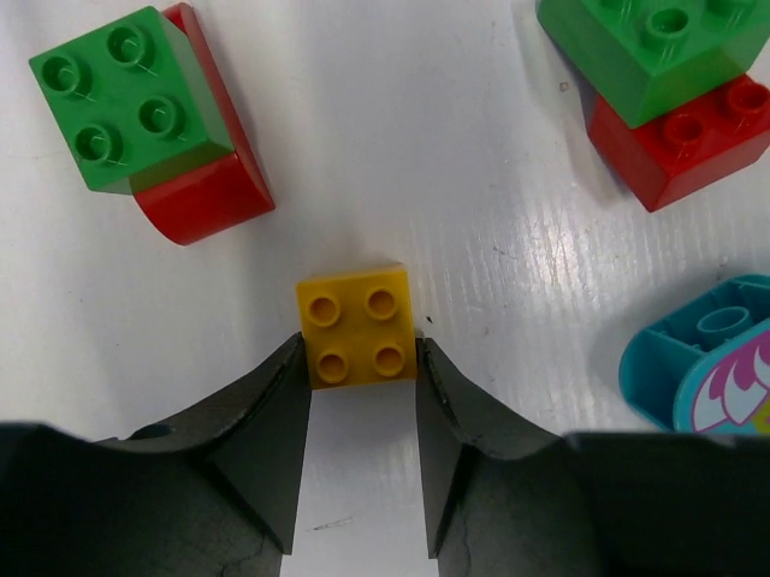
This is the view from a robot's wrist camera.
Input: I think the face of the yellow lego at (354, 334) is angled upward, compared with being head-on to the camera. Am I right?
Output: no
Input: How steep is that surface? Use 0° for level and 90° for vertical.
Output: 4 degrees
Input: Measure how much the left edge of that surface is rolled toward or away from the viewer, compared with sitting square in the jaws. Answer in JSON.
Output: {"direction": "away", "degrees": 3}
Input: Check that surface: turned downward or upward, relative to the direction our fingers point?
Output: up
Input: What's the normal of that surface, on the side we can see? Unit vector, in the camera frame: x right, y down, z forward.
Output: (-0.05, 0.10, -0.99)
